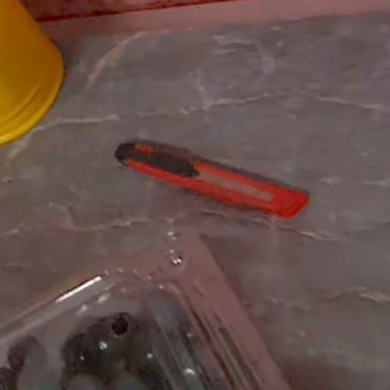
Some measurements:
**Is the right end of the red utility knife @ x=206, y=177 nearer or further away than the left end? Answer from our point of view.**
nearer

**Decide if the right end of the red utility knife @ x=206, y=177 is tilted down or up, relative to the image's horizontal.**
down

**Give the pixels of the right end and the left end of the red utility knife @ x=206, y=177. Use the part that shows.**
x=305, y=209 and x=116, y=148

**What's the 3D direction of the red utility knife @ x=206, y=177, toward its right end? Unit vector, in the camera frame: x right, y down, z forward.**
[0.84, 0.28, -0.47]

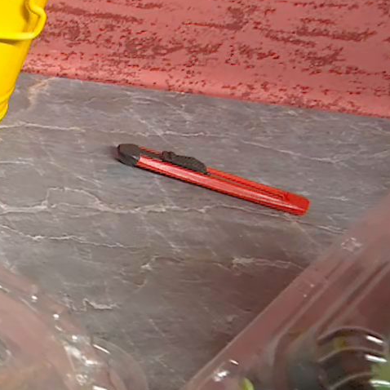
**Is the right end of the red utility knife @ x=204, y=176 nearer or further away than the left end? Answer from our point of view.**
further away

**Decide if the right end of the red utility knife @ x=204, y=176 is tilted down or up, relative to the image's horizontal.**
down

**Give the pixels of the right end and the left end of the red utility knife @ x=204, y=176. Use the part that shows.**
x=308, y=208 and x=116, y=148

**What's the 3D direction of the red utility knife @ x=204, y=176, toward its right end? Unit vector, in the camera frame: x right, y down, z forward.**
[0.86, 0.32, 0.40]

